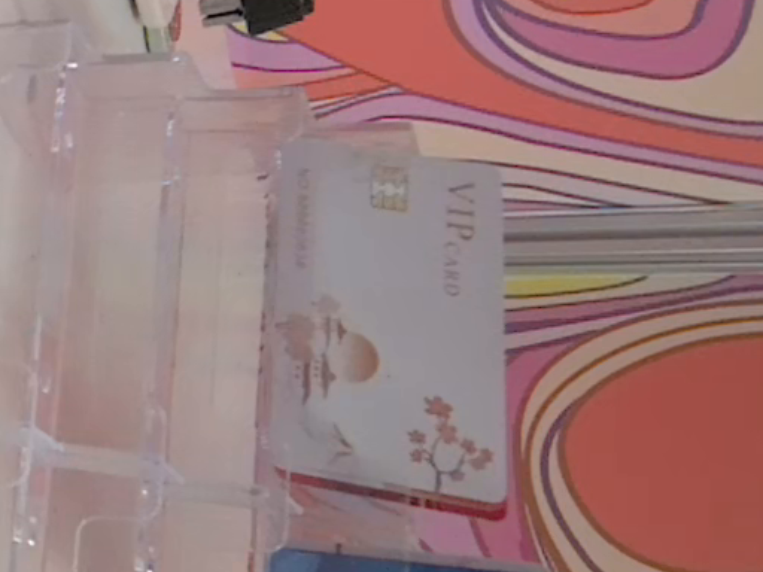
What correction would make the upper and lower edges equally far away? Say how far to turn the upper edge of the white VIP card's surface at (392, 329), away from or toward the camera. turn it toward the camera by 5°
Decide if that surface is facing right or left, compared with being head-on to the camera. right
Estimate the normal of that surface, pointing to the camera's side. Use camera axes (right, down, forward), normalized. (0.53, -0.11, -0.84)
